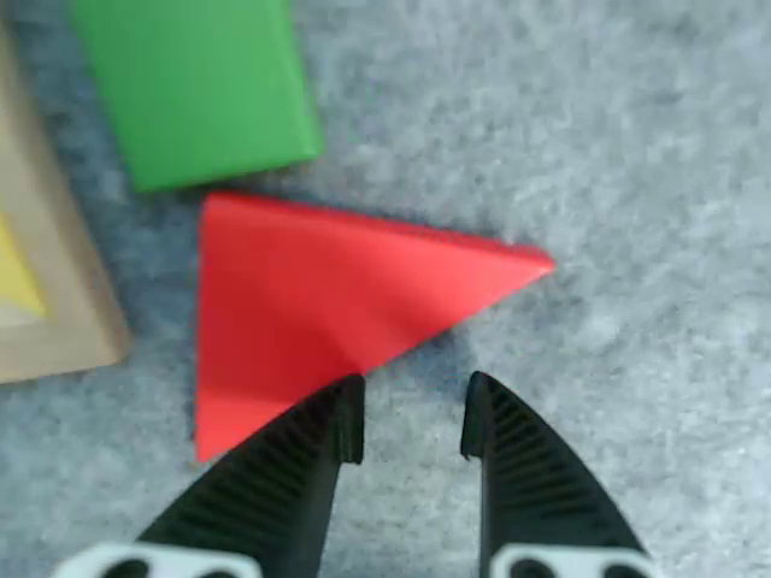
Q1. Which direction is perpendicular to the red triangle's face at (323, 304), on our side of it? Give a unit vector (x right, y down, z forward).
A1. [-0.05, 0.43, -0.90]

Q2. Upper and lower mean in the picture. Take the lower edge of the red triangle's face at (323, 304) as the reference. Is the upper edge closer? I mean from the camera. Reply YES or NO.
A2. YES

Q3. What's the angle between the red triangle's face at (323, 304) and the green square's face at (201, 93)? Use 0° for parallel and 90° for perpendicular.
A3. 6°

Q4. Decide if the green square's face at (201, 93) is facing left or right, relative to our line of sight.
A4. left

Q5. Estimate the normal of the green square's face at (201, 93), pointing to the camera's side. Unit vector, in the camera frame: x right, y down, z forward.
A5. [-0.08, 0.34, -0.94]

